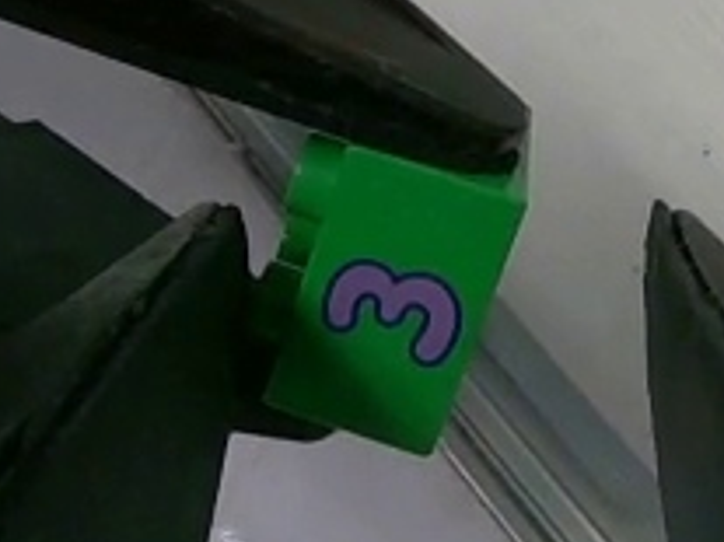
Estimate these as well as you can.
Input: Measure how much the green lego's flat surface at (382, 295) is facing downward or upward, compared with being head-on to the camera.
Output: 26° down.
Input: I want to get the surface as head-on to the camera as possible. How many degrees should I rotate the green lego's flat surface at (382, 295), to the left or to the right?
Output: Turn it 8° right.
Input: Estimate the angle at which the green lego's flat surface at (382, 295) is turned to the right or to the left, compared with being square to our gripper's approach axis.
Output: 2° left.
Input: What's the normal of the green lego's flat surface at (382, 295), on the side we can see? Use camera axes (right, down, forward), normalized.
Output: (-0.13, 0.42, -0.90)
